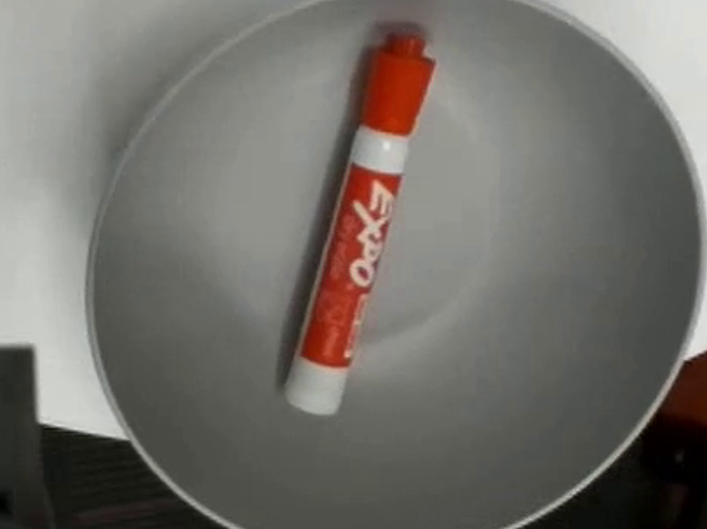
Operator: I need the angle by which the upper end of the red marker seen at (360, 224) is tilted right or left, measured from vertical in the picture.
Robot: right by 16°
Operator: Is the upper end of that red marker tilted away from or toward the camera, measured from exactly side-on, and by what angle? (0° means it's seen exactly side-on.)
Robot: toward the camera by 10°
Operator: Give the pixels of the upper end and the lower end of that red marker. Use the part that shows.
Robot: (413, 33) and (308, 412)
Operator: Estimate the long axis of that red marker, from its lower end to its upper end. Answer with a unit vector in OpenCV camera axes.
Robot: x=0.26, y=-0.95, z=-0.20
